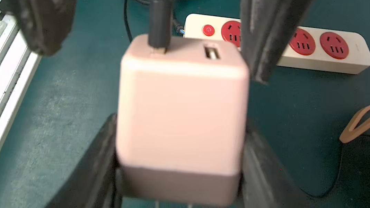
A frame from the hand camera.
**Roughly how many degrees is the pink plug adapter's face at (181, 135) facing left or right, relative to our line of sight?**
3° right

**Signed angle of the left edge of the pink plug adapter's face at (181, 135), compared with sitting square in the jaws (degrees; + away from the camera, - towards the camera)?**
-1

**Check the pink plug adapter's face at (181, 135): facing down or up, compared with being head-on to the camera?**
Down

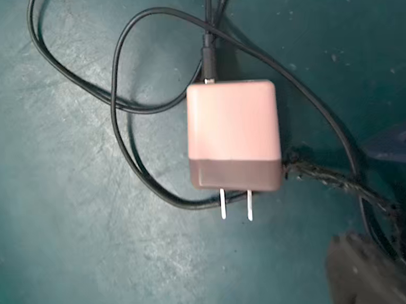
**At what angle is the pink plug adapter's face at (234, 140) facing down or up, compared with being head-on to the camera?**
11° down

